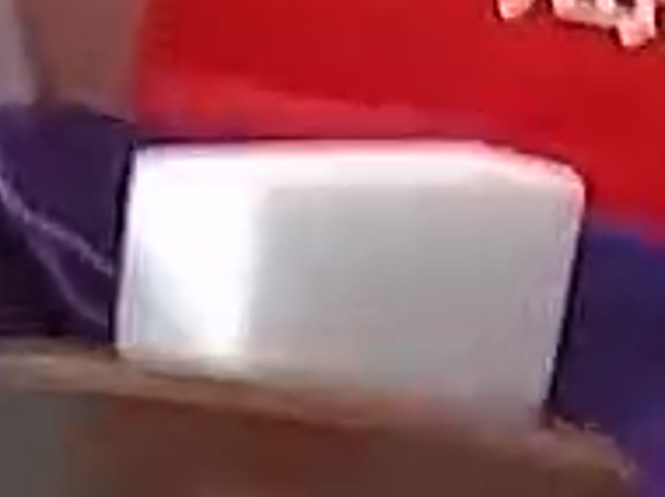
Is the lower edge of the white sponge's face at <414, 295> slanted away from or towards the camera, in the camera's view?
away

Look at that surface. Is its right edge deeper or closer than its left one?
deeper

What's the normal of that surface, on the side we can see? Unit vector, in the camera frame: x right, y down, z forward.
[0.68, 0.18, -0.71]

